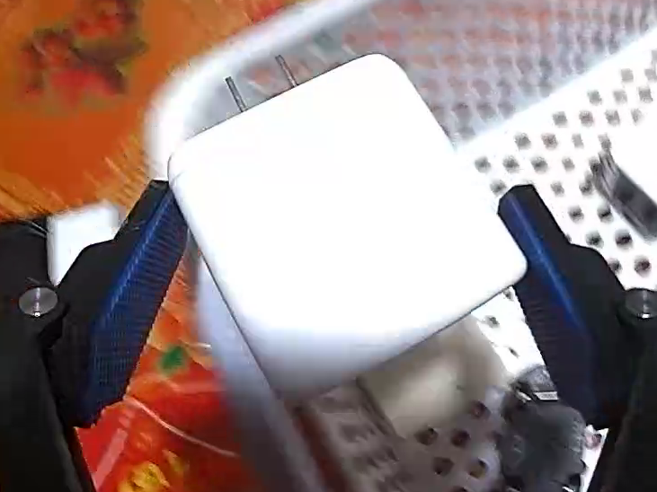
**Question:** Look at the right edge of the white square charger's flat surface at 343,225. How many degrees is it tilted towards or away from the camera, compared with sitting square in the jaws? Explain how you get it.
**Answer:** Normal (right, down, forward): x=-0.10, y=-0.18, z=-0.98
Line between the fingertips: x=1.00, y=0.01, z=-0.01
Result: towards by 5 degrees

